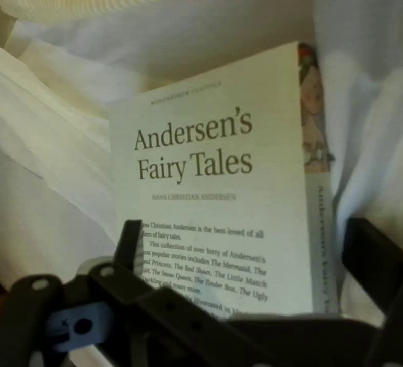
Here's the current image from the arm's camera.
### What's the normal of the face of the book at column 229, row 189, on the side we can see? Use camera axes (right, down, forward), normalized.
x=-0.66, y=0.15, z=-0.74

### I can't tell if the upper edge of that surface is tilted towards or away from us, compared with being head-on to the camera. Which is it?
towards us

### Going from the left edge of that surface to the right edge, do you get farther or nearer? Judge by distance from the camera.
nearer

